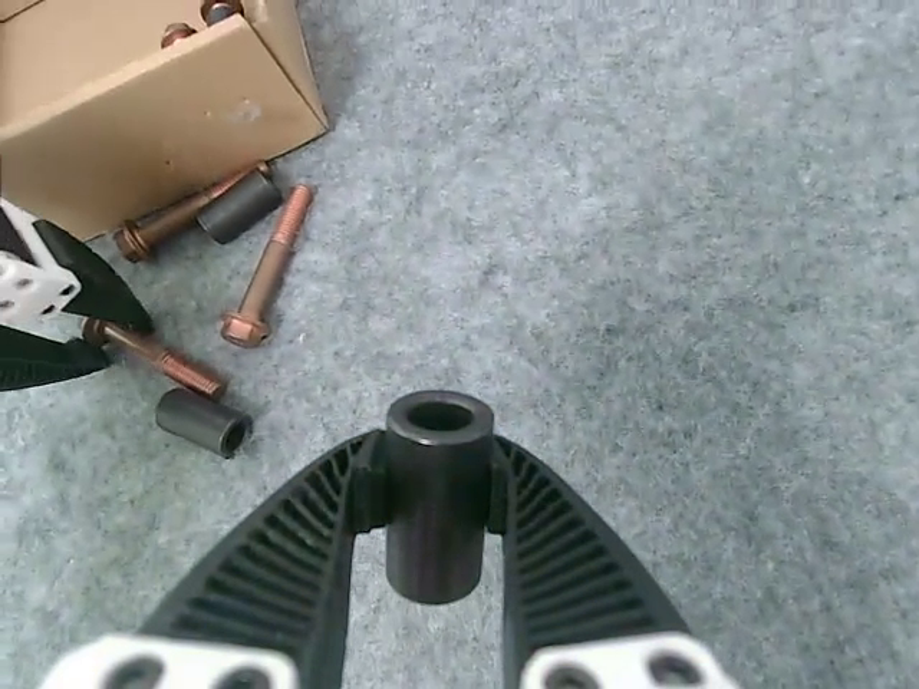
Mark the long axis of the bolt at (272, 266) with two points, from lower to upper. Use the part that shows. (238, 345) and (305, 186)
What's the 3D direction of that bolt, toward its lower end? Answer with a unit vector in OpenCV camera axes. x=-0.26, y=0.90, z=-0.35
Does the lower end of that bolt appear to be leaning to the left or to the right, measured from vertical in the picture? to the left
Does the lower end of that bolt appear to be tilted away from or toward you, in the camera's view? toward me
